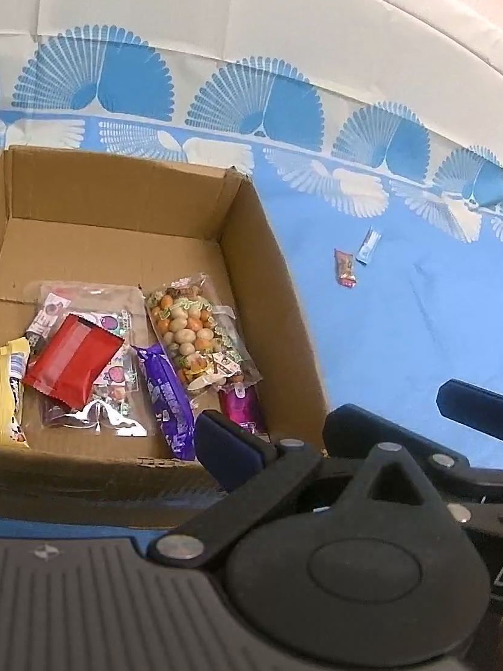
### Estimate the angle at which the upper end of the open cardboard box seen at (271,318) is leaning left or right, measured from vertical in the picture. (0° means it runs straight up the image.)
left by 17 degrees

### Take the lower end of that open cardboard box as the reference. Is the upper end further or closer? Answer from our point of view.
further

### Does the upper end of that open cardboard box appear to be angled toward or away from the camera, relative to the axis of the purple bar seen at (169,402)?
away

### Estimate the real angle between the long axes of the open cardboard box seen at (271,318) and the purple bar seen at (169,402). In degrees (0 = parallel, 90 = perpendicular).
16 degrees

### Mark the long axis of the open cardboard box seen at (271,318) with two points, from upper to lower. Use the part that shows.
(224,187) and (305,452)

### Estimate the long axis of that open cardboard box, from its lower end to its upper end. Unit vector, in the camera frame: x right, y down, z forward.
x=-0.21, y=-0.78, z=0.59

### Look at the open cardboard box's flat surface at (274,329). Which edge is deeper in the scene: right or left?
left

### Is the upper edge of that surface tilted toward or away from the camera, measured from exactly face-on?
away

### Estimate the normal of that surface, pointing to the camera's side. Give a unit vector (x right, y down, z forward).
x=-0.88, y=-0.10, z=-0.45

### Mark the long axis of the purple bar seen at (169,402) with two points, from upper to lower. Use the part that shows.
(148,343) and (188,461)

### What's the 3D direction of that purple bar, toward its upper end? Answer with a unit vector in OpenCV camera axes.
x=-0.41, y=-0.82, z=0.40

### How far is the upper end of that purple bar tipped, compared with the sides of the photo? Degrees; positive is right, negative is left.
-18

